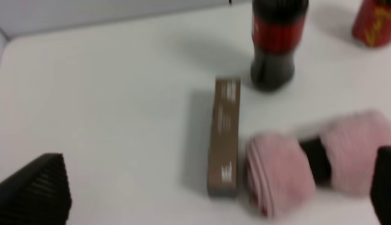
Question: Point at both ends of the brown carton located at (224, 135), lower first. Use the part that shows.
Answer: (221, 196) and (226, 78)

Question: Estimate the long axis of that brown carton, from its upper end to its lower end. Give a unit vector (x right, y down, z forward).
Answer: [-0.08, 0.89, -0.44]

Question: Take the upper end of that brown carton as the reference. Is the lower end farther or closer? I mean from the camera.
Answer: closer

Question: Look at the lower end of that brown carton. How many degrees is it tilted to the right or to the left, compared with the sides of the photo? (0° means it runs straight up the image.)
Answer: 2° to the left

